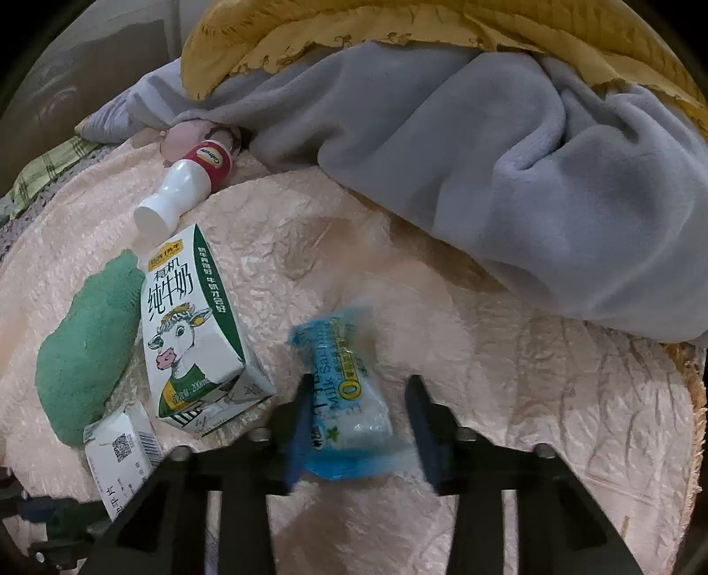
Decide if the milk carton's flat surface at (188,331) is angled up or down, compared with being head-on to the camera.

Up

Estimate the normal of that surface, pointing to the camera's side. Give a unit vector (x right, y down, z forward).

x=-0.06, y=-0.62, z=-0.78

